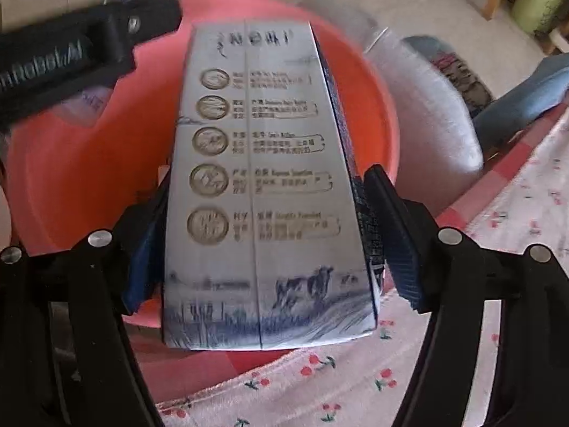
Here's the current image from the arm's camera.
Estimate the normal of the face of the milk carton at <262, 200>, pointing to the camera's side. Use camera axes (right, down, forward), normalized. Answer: [0.07, -0.33, -0.94]
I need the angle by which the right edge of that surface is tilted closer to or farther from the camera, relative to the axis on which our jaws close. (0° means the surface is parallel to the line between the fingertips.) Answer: 3° farther from the camera.
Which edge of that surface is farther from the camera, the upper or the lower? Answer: The upper edge.
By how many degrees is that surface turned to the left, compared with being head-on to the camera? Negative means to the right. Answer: -1
